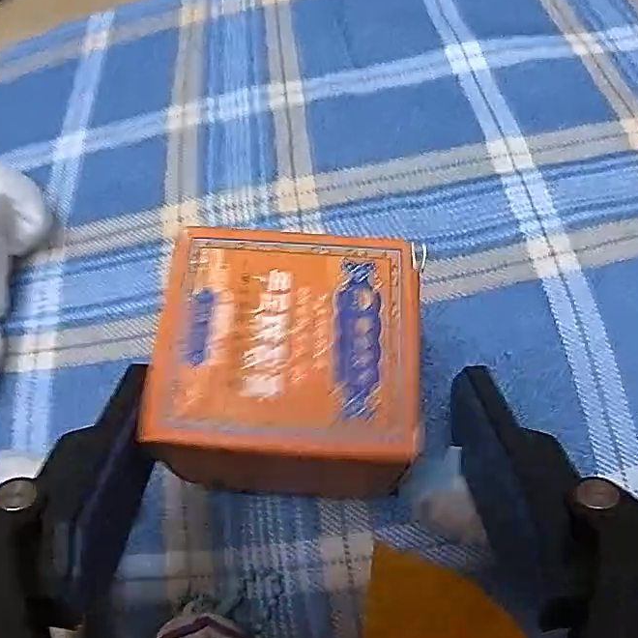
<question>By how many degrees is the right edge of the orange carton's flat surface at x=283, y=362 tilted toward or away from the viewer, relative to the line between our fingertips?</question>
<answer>0°</answer>
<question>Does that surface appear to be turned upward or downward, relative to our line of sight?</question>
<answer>up</answer>
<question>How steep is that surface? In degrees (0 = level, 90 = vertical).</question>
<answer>10°</answer>
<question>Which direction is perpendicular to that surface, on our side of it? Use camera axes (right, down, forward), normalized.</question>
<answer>x=0.02, y=-0.40, z=-0.92</answer>
